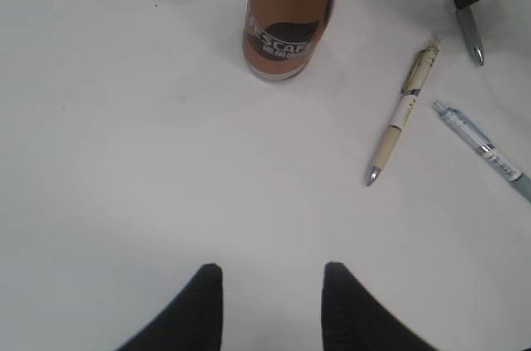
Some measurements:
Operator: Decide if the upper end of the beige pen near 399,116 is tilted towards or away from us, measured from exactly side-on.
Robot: Away
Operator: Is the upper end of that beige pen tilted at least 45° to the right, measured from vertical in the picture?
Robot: No
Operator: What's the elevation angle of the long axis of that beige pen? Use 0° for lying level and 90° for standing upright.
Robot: 0°
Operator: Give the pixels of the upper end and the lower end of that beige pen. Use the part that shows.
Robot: 434,39 and 368,186
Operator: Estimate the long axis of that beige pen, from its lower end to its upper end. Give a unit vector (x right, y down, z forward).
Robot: [0.44, -0.87, 0.24]
